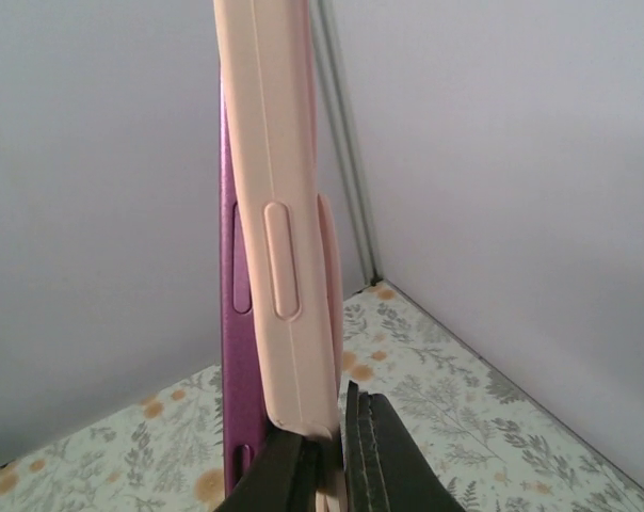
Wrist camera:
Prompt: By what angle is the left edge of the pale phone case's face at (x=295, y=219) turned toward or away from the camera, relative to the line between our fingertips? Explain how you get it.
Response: Normal (right, down, forward): (0.05, 0.17, -0.98)
Line between the fingertips: (1.00, -0.01, -0.05)
Result: Toward the camera by 5°.

